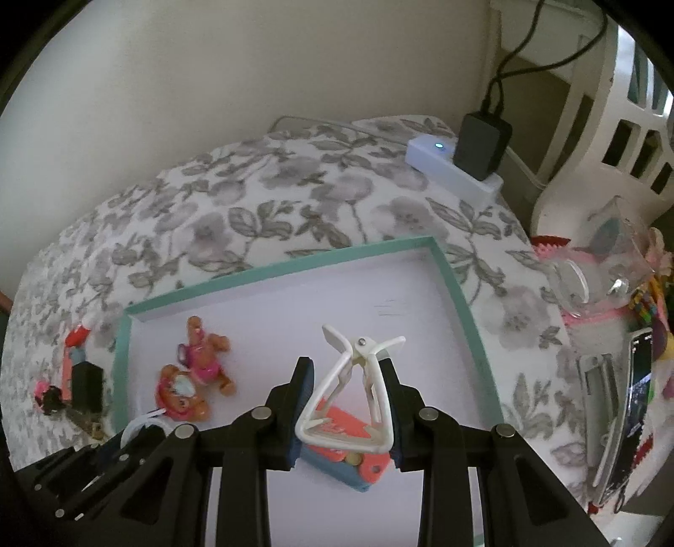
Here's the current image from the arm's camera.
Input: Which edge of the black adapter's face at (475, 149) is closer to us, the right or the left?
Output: Right.
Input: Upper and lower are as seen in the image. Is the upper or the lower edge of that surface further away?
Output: Lower.
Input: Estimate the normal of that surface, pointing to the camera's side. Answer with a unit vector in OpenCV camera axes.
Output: x=-0.75, y=0.59, z=-0.31
